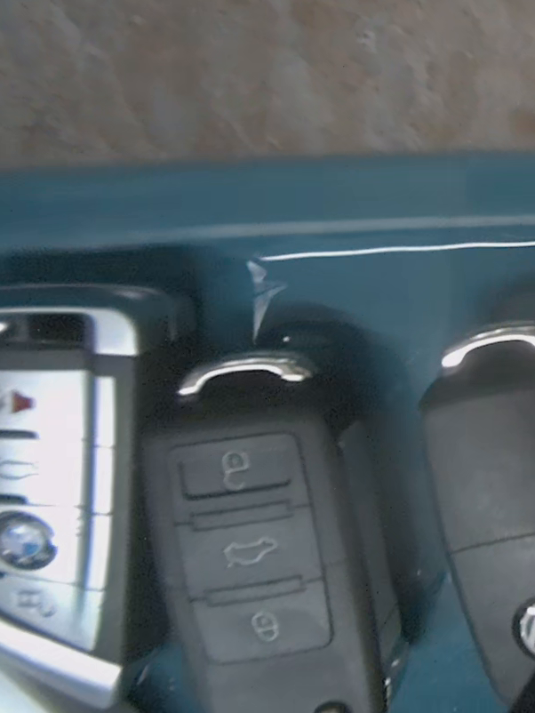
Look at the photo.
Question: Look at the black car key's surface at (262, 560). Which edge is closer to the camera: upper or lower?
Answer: Upper

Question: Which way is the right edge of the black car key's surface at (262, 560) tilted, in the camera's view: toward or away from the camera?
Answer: Toward

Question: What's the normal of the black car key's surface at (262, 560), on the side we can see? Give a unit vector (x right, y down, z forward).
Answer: [-0.50, 0.32, -0.80]

